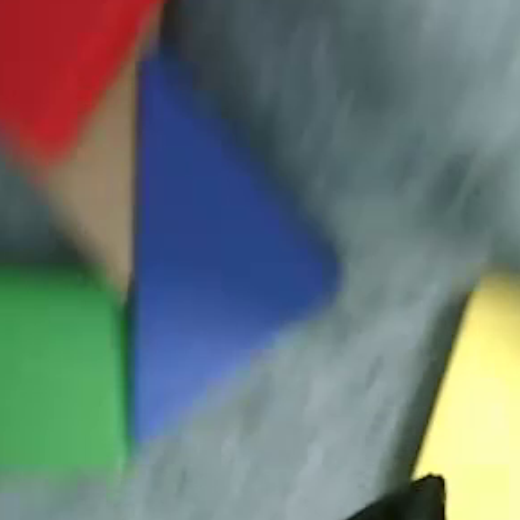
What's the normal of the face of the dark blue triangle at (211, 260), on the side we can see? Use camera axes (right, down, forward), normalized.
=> x=-0.19, y=0.16, z=-0.97
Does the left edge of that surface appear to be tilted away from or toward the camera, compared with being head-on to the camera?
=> Away from the camera
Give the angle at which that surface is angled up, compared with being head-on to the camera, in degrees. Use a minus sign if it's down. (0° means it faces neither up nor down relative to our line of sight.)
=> -10
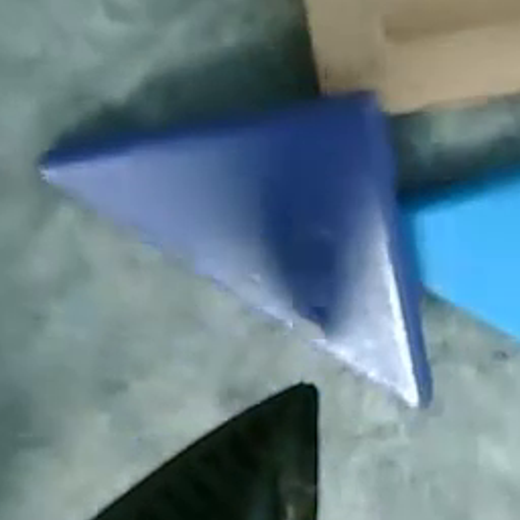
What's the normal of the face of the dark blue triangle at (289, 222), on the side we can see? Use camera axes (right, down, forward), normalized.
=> x=-0.14, y=0.43, z=-0.89
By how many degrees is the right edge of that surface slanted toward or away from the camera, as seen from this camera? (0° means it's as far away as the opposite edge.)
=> Toward the camera by 7 degrees
